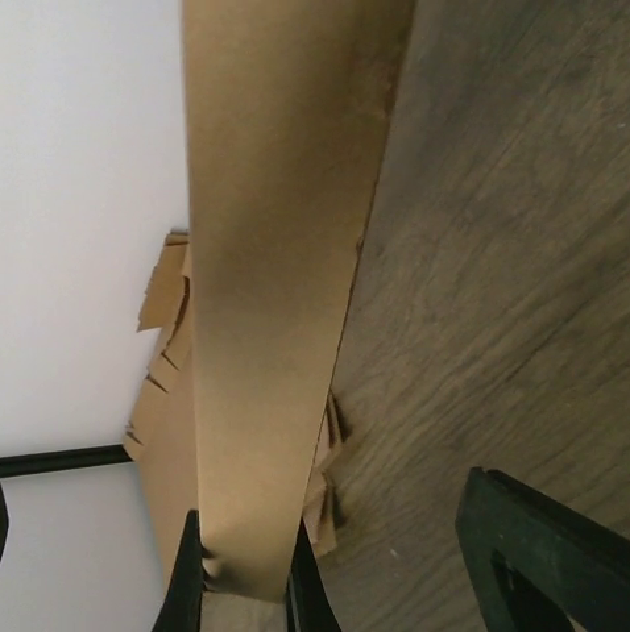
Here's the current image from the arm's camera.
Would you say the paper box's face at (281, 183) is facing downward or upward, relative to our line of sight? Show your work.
Normal (right, down, forward): x=-0.03, y=0.61, z=-0.79
Result: down
